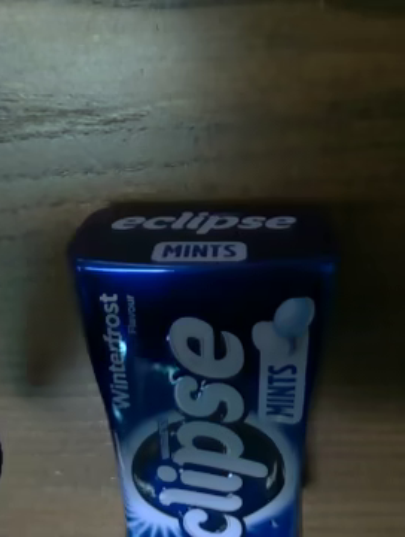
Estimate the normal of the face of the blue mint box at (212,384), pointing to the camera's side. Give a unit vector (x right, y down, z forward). [-0.07, 0.43, -0.90]
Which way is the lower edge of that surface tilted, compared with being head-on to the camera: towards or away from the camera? Away.
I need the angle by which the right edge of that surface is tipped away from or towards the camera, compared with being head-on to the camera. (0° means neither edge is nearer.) 4 degrees towards.
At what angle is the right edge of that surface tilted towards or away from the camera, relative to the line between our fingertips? 1 degree towards.
